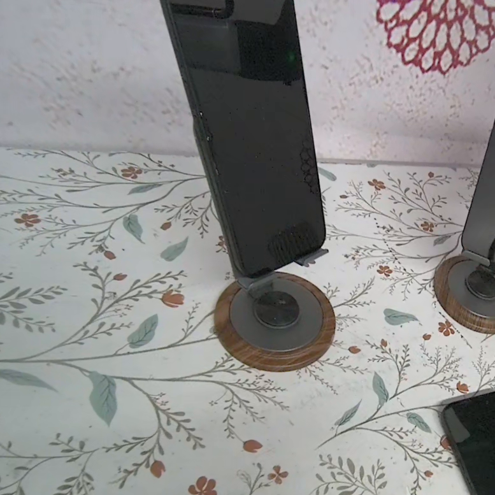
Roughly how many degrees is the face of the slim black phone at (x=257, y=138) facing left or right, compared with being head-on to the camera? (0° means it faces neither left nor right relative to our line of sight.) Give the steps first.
Normal (right, down, forward): x=0.51, y=0.23, z=-0.83
Result: right by 32 degrees
